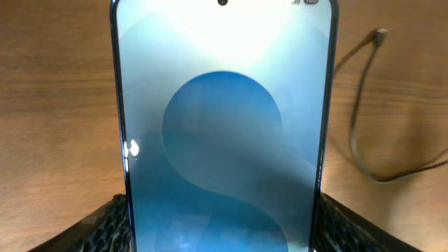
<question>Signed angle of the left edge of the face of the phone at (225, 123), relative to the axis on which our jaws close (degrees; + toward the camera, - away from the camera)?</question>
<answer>3</answer>
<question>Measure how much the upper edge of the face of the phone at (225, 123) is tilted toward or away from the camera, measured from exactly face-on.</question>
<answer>toward by 9 degrees</answer>
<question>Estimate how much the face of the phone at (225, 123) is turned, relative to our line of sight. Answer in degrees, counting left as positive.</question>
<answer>-3</answer>
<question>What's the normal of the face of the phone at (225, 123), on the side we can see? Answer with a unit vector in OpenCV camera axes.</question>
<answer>[0.04, 0.16, -0.99]</answer>
